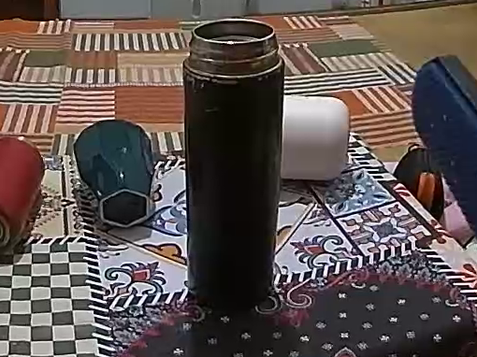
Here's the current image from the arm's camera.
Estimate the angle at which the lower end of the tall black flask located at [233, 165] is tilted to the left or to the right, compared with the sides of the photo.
right by 1 deg
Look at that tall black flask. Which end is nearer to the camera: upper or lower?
upper
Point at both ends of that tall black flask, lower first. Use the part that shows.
[233, 309] and [230, 19]
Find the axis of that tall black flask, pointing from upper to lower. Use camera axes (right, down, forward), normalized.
(0.01, 0.86, 0.50)
